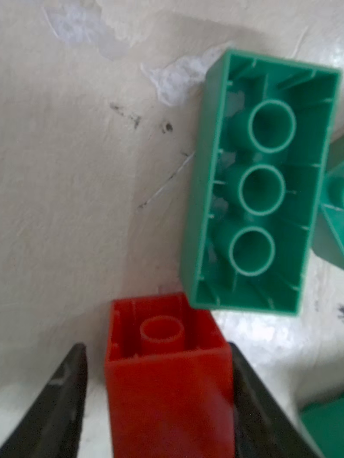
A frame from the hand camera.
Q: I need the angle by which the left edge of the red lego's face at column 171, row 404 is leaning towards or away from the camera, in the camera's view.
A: 10 degrees towards.
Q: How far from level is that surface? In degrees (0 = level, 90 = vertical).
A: 6 degrees.
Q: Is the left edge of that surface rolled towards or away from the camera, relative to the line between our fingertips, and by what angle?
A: 4 degrees towards.
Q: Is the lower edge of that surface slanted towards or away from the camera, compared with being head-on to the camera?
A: Away.
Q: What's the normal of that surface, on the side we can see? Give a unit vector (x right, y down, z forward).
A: (0.15, 0.14, -0.98)
